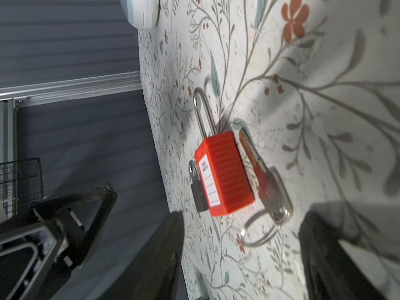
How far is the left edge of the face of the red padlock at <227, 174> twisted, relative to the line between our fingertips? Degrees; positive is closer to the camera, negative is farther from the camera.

14

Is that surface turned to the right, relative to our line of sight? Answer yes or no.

yes

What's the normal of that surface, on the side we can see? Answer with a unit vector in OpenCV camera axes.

x=0.07, y=-0.23, z=-0.97

